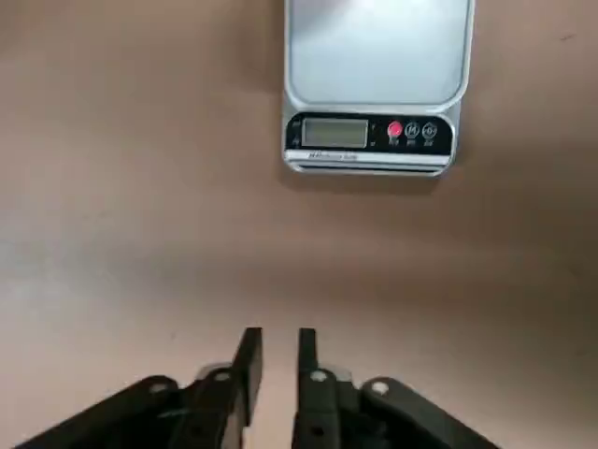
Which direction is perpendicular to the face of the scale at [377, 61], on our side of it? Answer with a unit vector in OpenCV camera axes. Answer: [-0.06, 0.17, -0.98]
